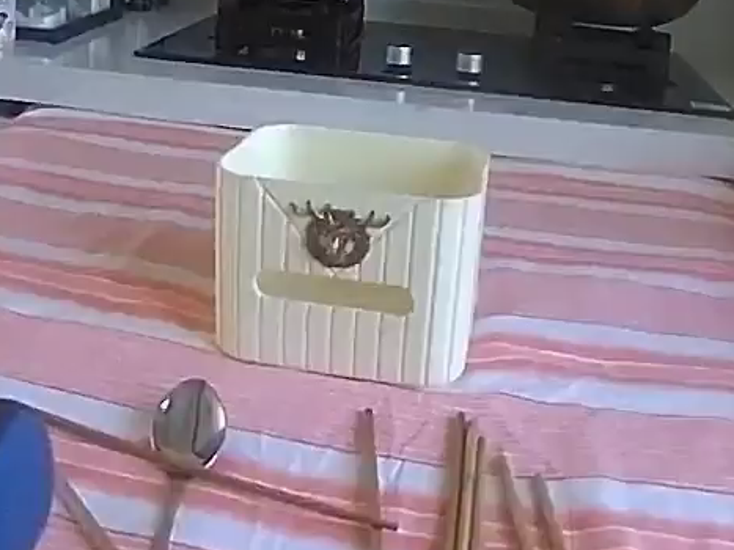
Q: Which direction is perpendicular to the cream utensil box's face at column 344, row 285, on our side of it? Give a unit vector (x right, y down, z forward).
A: (-0.17, 0.39, -0.90)
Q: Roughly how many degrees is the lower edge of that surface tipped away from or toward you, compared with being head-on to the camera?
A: 24° away from me
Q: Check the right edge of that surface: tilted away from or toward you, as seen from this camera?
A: Toward me
